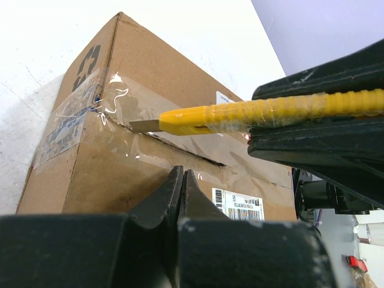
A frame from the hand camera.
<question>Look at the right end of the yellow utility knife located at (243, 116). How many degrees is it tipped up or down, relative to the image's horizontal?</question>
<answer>up by 7°</answer>
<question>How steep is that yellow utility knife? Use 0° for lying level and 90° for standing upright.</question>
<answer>68°</answer>
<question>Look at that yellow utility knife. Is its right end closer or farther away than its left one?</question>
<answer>closer</answer>
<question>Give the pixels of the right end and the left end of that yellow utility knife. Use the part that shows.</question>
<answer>(383, 100) and (130, 129)</answer>
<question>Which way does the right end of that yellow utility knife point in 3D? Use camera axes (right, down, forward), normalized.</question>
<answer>x=0.93, y=-0.07, z=-0.36</answer>
